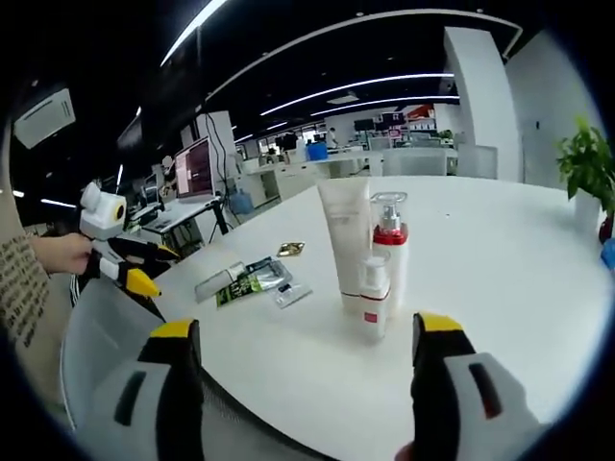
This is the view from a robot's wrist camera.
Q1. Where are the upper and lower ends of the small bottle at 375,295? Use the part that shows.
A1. 373,250 and 374,341

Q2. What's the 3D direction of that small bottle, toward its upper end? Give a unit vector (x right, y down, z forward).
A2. [-0.18, -0.94, -0.27]

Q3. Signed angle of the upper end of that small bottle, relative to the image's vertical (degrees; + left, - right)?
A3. 1

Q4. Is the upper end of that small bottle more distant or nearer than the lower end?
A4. nearer

